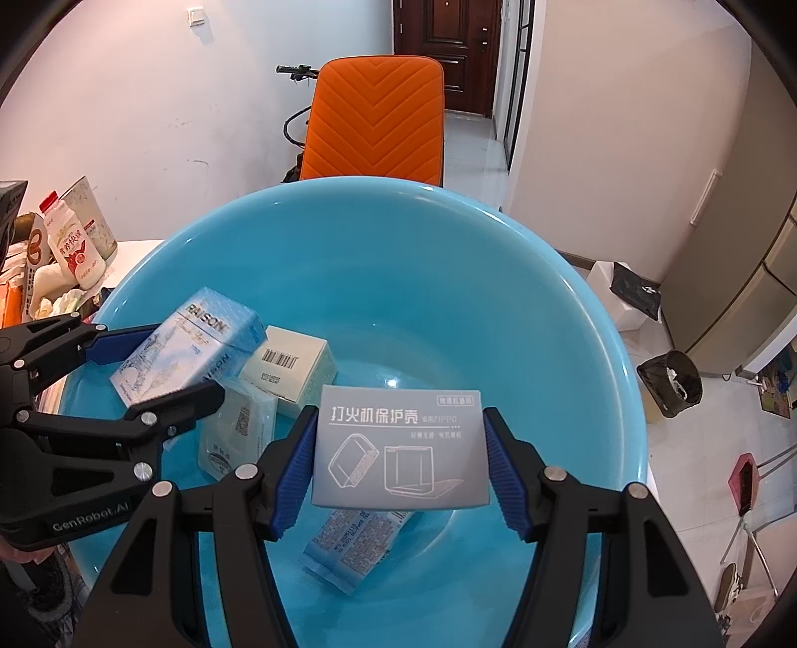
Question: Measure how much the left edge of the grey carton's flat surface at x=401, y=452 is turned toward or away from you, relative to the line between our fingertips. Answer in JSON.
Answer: {"direction": "toward", "degrees": 3}

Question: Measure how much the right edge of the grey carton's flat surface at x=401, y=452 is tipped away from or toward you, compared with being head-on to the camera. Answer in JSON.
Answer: {"direction": "away", "degrees": 4}

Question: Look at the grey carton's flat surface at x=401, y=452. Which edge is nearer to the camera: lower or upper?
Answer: lower

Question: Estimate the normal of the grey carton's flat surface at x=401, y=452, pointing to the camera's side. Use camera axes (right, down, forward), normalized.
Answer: x=0.07, y=-0.59, z=-0.81

